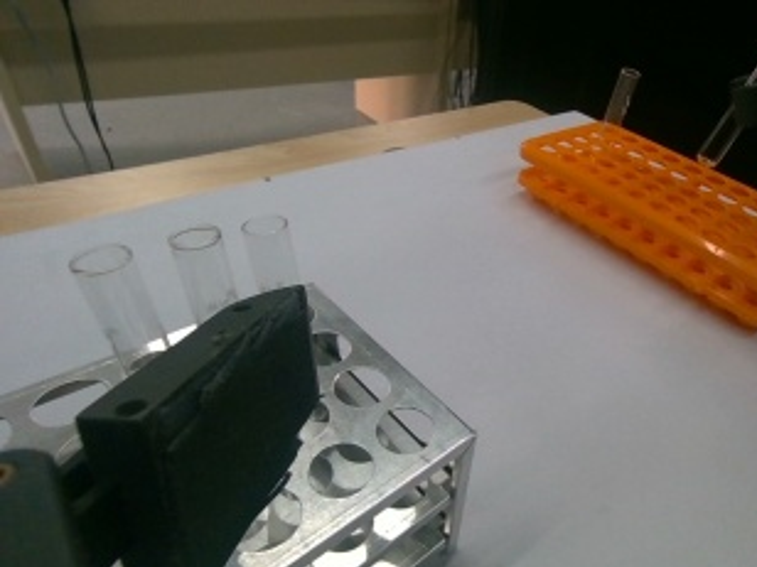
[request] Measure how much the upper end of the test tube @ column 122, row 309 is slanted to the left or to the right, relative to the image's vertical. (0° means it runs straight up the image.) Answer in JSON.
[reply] {"direction": "left", "degrees": 27}
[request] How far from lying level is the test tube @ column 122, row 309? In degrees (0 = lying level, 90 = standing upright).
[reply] 84°
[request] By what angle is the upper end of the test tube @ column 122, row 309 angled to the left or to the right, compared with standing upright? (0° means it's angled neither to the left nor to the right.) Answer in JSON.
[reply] {"direction": "left", "degrees": 4}
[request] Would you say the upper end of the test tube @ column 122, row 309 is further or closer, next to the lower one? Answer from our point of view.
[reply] closer
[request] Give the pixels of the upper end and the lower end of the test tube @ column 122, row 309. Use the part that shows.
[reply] column 91, row 248 and column 151, row 366
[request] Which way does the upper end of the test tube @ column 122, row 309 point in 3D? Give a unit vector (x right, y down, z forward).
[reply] [-0.09, -0.81, -0.59]
